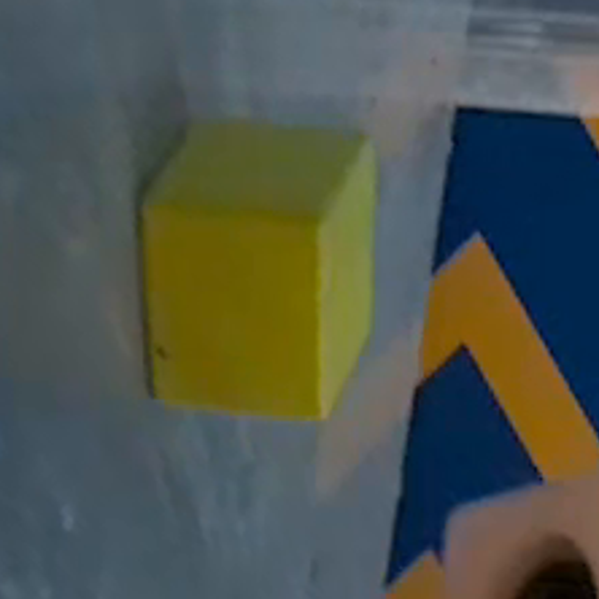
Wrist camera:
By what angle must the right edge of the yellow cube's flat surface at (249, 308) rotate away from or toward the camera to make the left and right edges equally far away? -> turn it away from the camera by 17 deg
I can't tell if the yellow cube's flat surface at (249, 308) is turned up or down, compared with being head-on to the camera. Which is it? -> down
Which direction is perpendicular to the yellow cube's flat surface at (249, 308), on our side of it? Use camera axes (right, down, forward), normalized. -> [-0.25, 0.37, -0.89]
